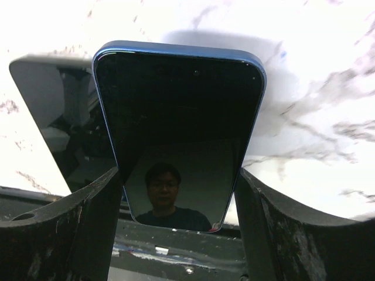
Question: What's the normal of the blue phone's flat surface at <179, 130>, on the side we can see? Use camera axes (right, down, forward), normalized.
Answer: x=-0.08, y=0.68, z=-0.72

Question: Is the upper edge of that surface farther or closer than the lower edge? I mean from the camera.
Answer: Closer.

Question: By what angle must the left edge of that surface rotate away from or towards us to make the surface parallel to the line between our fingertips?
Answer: Turn it towards us by 5 degrees.

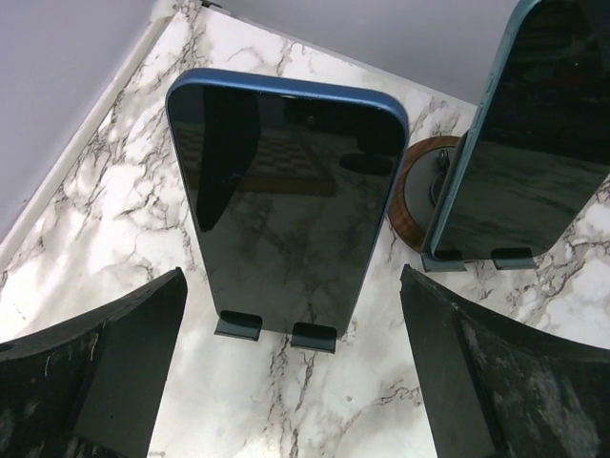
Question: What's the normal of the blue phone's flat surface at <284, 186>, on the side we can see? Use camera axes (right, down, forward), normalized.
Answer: x=-0.13, y=0.77, z=-0.63

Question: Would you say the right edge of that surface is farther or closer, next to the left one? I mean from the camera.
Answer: Closer.

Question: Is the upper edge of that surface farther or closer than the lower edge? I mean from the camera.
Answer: Closer.

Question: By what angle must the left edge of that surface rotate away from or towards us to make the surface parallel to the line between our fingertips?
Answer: Turn it towards us by 8 degrees.

